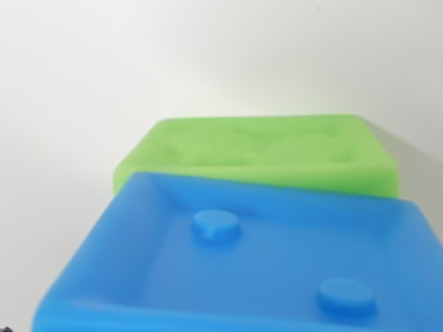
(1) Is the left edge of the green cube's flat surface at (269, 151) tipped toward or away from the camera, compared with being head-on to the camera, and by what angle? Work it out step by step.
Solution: Normal (right, down, forward): [-0.03, -0.96, -0.29]
Result: Away from the camera by 1 degree.
